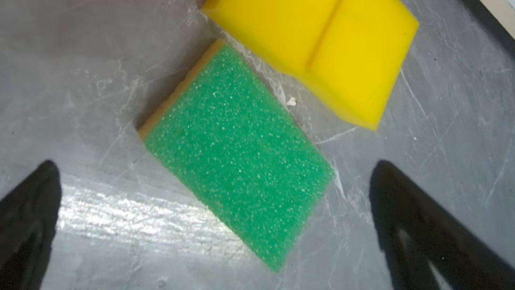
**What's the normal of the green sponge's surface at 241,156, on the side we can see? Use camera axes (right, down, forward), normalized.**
(0.52, 0.30, -0.80)

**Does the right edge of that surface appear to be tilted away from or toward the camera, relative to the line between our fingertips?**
away from the camera

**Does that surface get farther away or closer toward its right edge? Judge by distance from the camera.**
farther away

